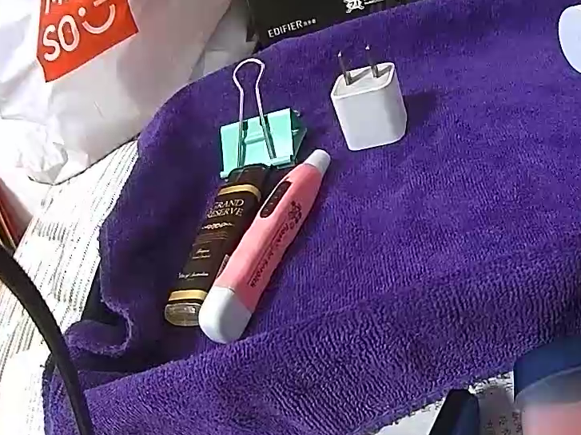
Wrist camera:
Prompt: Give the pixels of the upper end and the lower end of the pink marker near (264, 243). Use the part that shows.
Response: (324, 151) and (212, 340)

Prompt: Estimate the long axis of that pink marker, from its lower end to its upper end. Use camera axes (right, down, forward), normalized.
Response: [0.46, -0.71, 0.52]

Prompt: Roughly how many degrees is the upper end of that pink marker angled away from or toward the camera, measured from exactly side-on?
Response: 29 degrees away

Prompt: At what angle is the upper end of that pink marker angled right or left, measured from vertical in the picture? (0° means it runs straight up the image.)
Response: 31 degrees right

